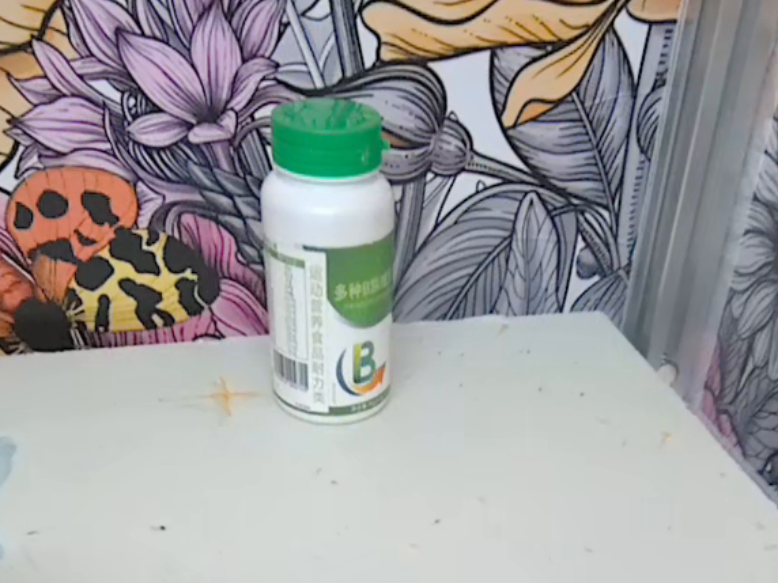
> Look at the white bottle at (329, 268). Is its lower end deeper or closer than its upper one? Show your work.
Ends: lower (336, 420); upper (320, 99)
Axis, upper to lower (right, down, forward): x=0.01, y=0.96, z=0.30
Result: deeper
